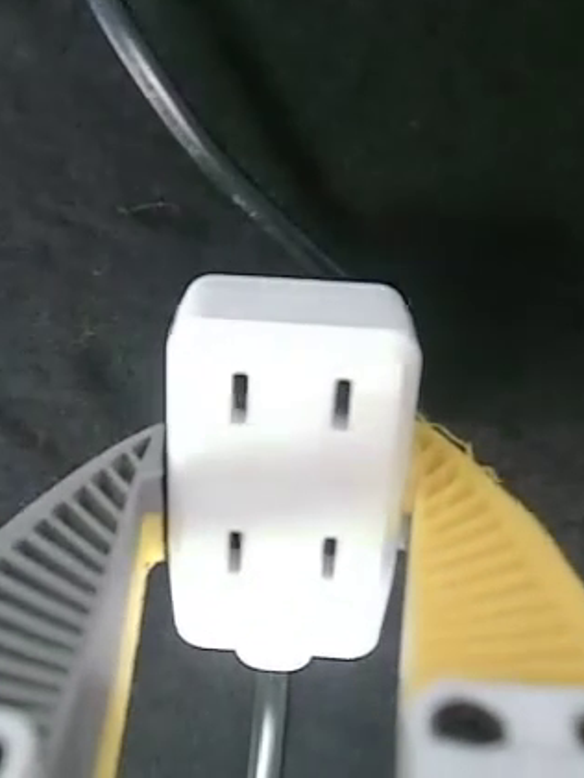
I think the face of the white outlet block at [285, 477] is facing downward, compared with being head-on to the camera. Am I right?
Yep
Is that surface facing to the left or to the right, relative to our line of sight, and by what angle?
5 degrees to the left
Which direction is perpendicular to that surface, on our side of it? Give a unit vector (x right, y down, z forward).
(-0.07, 0.41, -0.91)
